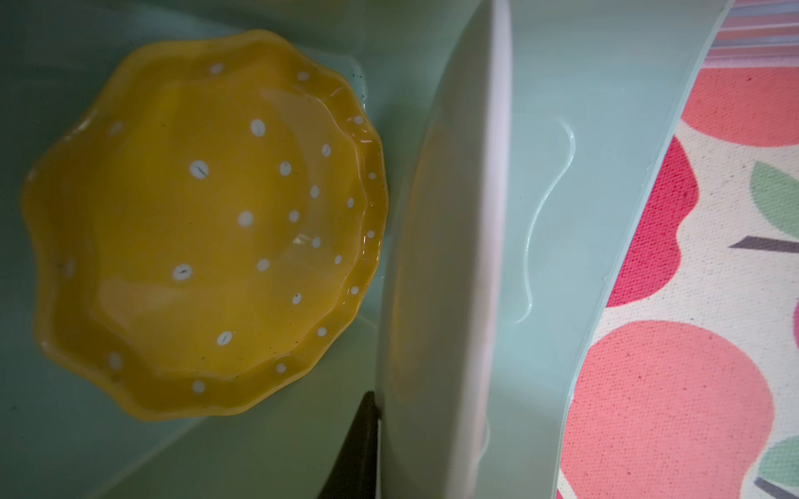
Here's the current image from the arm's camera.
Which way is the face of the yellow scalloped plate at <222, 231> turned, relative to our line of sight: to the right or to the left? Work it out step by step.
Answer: Normal (right, down, forward): (0.83, 0.27, -0.48)
Result: to the right
